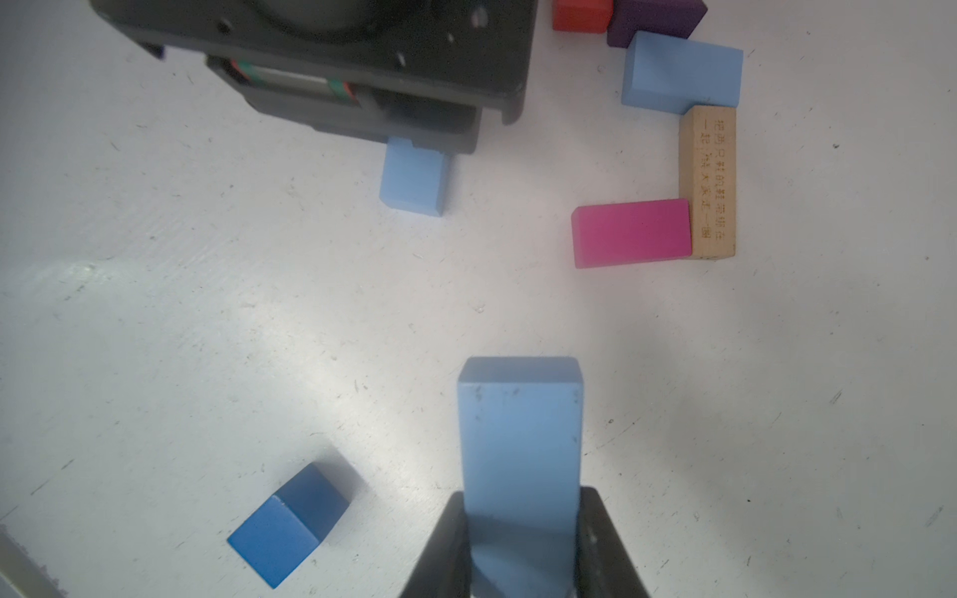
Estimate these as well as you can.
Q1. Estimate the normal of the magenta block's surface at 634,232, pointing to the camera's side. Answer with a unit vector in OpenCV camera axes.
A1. x=0.06, y=0.01, z=-1.00

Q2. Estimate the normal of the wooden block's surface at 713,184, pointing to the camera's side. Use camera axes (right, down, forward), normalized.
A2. x=0.02, y=-0.03, z=-1.00

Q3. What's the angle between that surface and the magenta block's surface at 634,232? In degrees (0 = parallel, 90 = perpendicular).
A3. 3°

